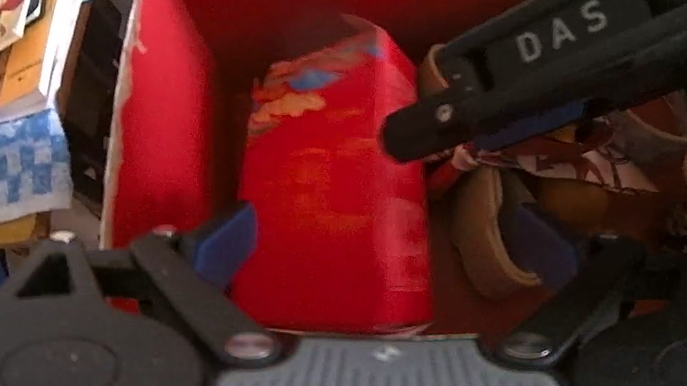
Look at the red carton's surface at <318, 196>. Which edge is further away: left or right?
left
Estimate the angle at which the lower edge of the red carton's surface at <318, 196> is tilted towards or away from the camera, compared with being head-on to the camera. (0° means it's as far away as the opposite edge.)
towards by 17°
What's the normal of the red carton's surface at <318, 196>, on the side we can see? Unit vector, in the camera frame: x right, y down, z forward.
(-0.43, -0.27, -0.86)
